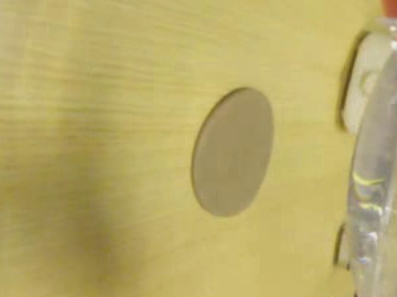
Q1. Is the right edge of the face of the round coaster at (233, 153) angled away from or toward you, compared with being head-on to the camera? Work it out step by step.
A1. Normal (right, down, forward): x=0.73, y=0.23, z=-0.64
Result: away from me

